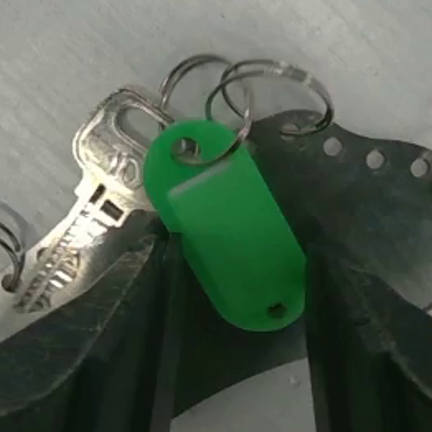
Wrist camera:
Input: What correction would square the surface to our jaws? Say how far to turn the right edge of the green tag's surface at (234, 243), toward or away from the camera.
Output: turn it toward the camera by 4 degrees
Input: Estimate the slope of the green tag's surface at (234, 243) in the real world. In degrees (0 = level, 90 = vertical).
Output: 5 degrees
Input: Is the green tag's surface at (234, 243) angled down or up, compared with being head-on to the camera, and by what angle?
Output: down by 11 degrees
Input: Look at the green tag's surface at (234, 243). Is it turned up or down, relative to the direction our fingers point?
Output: up
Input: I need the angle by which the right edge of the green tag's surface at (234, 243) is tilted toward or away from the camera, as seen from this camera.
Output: away by 2 degrees
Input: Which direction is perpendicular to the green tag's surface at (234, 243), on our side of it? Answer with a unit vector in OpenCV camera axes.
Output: x=0.01, y=0.16, z=-0.99
